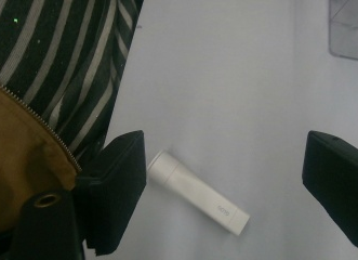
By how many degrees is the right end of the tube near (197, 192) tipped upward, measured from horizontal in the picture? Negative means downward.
-36
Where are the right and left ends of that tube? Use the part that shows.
(244, 227) and (153, 160)
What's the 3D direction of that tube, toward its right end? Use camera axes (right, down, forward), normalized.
x=0.80, y=0.58, z=-0.11
